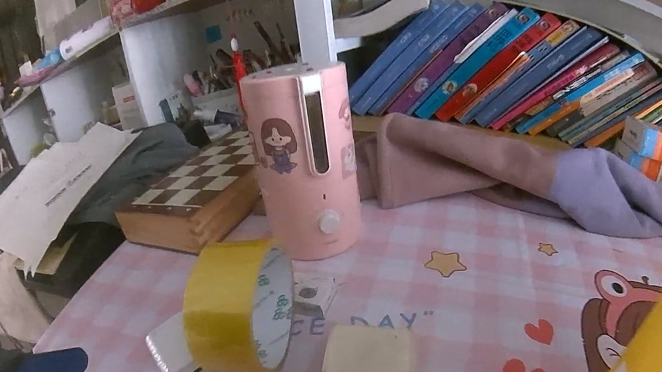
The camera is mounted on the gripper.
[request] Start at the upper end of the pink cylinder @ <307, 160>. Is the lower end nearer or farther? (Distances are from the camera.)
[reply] farther
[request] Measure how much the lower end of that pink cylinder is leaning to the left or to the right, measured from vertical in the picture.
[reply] right by 8°
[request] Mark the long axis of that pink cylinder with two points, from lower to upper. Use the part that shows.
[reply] <321, 258> and <294, 63>
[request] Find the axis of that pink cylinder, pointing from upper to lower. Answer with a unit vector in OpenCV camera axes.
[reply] (0.10, 0.89, 0.43)
